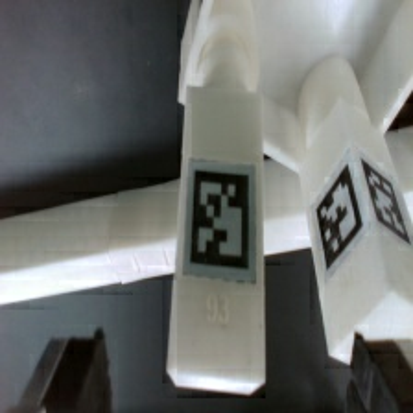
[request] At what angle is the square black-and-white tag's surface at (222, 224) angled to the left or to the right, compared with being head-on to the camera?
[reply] 3° right
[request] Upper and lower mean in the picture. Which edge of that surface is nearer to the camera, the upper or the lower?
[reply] Lower
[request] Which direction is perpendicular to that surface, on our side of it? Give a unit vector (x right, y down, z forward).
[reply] x=0.00, y=-0.38, z=-0.93
